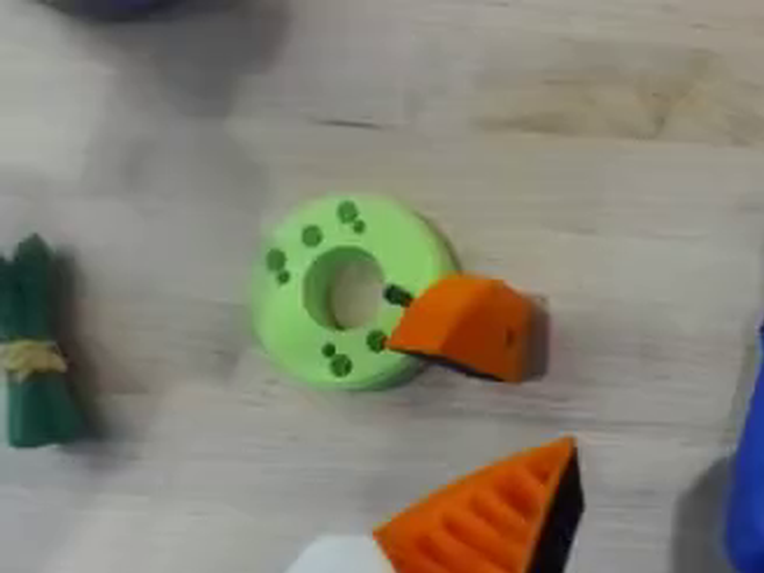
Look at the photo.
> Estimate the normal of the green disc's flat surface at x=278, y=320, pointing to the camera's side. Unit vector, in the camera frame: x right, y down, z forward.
x=-0.44, y=-0.21, z=-0.87
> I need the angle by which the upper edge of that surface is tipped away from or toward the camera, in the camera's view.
away by 12°
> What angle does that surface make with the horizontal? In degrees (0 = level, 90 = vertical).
0°
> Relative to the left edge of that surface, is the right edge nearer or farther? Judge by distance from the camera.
nearer
